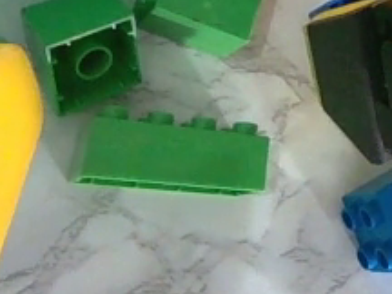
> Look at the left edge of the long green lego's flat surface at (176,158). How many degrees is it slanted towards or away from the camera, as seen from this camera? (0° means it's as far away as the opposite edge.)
14° towards.
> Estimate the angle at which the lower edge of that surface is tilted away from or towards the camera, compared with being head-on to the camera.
4° towards.
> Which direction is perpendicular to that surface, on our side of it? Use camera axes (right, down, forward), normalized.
(0.26, -0.08, -0.96)
